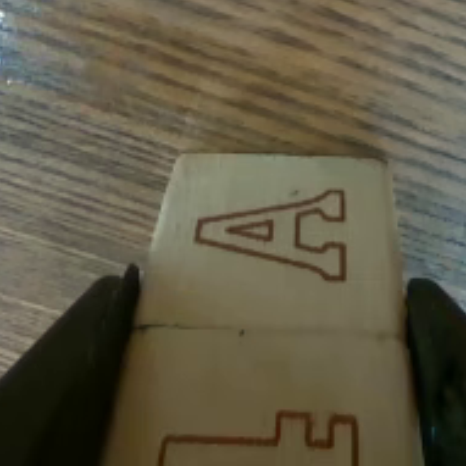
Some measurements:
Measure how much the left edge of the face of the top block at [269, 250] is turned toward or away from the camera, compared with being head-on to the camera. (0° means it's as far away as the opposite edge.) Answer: 0 deg
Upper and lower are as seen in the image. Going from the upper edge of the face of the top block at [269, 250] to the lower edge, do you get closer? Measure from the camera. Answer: Yes
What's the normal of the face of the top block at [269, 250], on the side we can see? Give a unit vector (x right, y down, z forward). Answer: (-0.03, -0.73, -0.68)
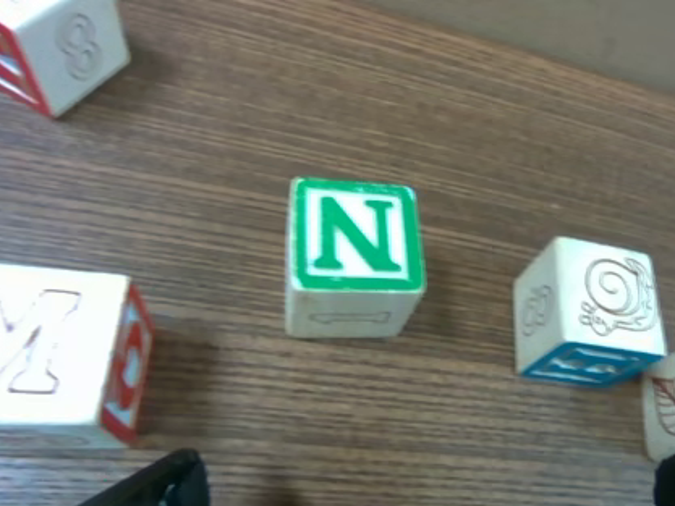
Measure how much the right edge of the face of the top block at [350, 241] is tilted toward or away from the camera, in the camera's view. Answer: Away by 9 deg
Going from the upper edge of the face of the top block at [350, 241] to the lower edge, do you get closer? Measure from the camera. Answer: Yes
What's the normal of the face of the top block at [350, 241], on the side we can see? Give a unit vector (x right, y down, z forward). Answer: (0.11, -0.47, -0.88)
